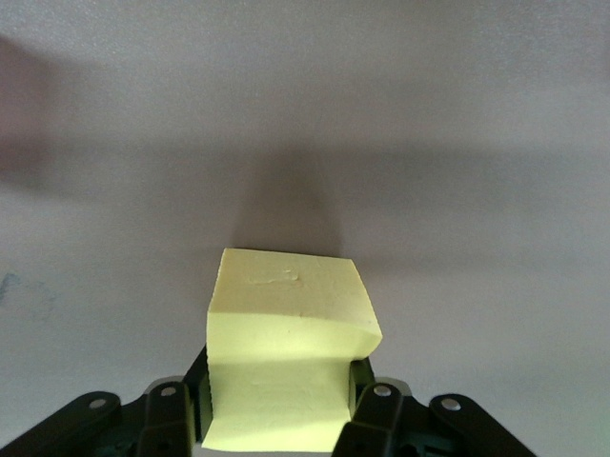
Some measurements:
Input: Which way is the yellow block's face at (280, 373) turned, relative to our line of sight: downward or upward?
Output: Downward.
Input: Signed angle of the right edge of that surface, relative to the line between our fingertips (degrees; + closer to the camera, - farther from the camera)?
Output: -6
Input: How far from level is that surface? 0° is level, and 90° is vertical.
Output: 5 degrees.
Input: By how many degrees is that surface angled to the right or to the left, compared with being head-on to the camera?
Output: 3 degrees to the right.
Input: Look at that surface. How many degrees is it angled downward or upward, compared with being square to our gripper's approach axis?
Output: 11 degrees downward.
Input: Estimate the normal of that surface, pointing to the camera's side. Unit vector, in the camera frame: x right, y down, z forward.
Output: [0.09, 0.26, -0.96]
